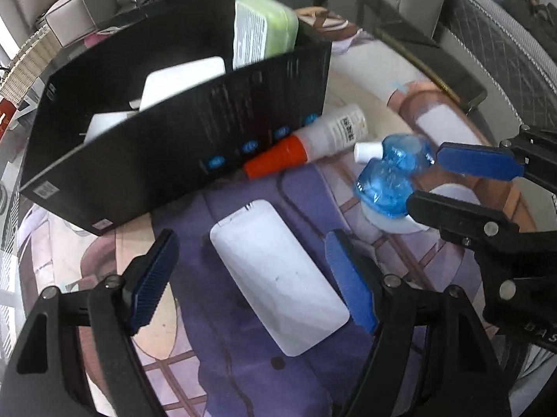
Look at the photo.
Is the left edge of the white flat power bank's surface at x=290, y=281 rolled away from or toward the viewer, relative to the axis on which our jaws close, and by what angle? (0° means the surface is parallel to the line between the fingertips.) 12° away from the viewer
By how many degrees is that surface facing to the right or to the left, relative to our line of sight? 3° to the left
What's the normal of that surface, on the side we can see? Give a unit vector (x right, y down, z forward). x=-0.10, y=-0.27, z=-0.96
